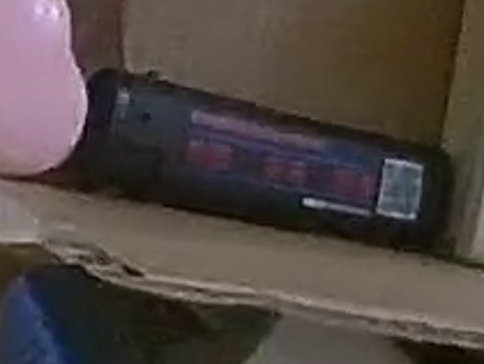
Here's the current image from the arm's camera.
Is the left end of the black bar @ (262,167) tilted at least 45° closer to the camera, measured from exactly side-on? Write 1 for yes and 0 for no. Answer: 0
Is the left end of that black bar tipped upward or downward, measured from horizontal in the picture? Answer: upward
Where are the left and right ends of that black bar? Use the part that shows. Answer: (69,121) and (454,210)
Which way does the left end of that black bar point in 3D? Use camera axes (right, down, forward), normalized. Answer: [-0.82, -0.19, -0.55]
